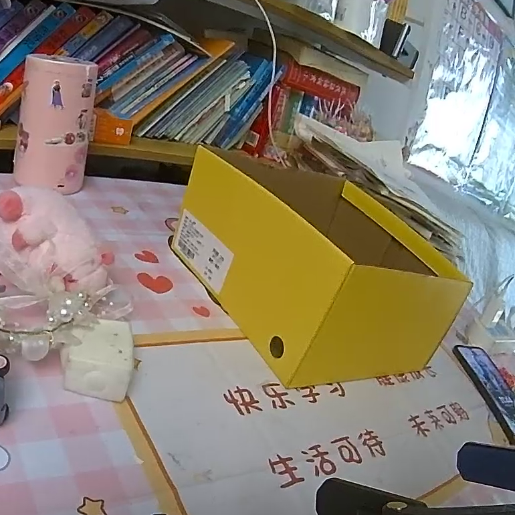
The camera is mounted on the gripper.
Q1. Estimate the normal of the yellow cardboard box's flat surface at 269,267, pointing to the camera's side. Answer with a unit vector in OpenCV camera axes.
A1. [-0.74, -0.03, -0.67]

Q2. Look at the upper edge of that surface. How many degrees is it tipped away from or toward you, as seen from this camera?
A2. 2 degrees away from me

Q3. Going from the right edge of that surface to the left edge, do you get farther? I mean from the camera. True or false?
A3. true

